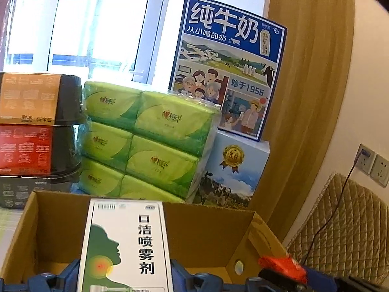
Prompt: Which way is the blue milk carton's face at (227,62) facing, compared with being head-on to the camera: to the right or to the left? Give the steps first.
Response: Normal (right, down, forward): x=0.08, y=0.30, z=-0.95
Result: right

